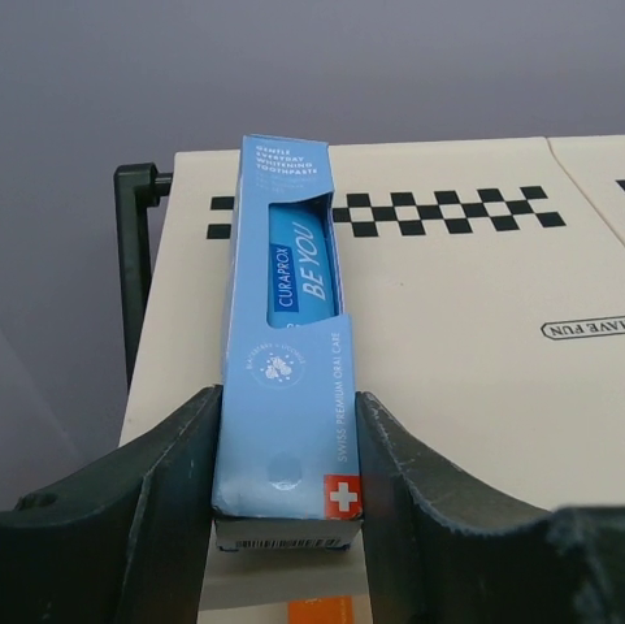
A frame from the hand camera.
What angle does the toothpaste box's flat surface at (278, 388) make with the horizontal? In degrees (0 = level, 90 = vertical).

9 degrees

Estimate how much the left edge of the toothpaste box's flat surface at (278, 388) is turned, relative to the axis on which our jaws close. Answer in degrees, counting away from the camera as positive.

-7

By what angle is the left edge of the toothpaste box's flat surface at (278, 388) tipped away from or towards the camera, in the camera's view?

5 degrees towards

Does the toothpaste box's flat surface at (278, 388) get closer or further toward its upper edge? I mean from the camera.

further

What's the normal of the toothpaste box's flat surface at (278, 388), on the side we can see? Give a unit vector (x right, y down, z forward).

[0.13, -0.62, -0.77]

